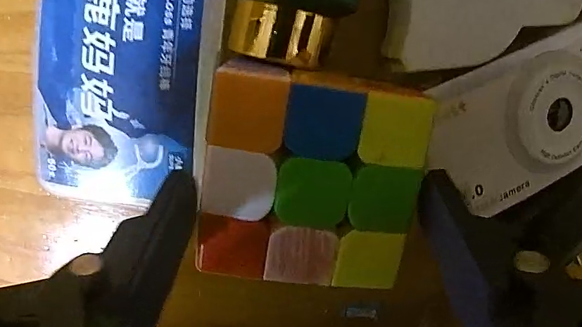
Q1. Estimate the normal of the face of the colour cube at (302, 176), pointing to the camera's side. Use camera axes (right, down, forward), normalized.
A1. (0.02, 0.30, -0.95)

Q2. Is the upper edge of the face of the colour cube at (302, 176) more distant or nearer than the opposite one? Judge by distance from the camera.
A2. nearer

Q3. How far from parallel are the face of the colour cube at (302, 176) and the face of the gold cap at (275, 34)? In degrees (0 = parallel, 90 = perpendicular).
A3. 9°

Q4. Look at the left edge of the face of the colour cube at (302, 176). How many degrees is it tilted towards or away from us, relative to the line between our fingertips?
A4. 2° towards

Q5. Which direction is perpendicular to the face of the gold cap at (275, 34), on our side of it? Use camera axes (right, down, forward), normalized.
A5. (0.12, 0.39, -0.91)

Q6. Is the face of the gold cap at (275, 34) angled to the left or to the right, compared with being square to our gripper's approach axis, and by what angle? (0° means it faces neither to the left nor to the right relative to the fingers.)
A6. 8° right

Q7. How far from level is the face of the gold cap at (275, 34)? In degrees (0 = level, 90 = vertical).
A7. 8°

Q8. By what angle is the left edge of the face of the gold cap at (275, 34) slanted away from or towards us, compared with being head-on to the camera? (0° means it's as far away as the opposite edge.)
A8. 5° towards

